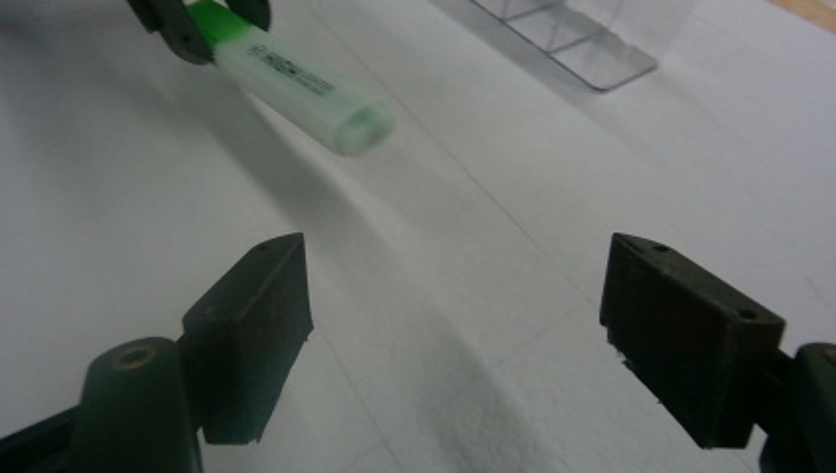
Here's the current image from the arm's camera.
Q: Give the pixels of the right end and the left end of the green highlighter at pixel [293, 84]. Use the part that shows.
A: [382, 144] and [187, 12]
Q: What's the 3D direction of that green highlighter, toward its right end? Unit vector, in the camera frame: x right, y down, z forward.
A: [0.76, 0.57, -0.32]
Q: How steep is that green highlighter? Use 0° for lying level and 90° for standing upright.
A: 0 degrees
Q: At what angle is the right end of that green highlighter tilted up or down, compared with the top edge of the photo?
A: down by 34 degrees
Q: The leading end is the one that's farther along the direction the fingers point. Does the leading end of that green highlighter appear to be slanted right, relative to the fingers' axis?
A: no
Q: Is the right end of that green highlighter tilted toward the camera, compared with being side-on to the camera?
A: yes
